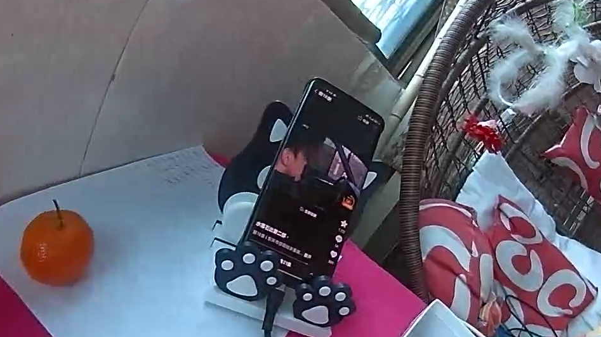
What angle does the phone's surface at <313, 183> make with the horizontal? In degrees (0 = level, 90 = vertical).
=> 47°
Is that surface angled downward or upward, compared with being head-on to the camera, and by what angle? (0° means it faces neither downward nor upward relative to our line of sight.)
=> upward by 14°
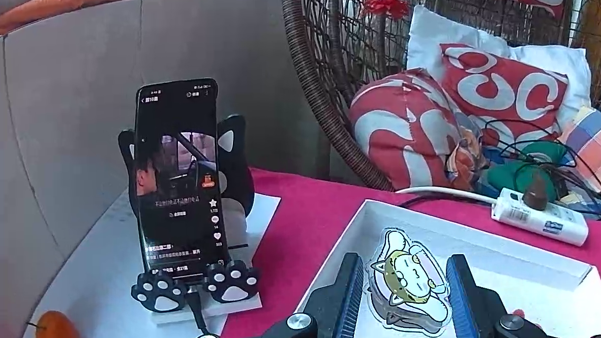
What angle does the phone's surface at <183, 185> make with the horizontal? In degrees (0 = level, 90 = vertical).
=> 49°
